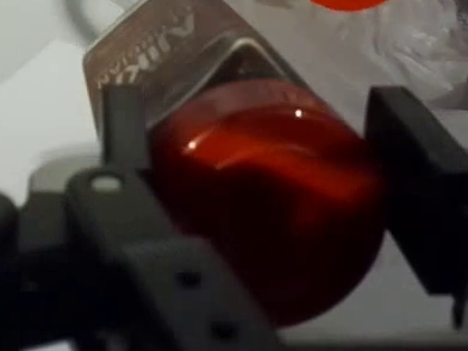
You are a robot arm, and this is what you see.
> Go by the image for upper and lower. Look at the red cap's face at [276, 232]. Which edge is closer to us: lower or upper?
Upper
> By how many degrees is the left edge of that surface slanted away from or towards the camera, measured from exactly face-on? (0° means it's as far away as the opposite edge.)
Towards by 11°
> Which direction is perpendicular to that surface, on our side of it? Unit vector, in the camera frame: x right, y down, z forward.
x=0.12, y=0.45, z=-0.89
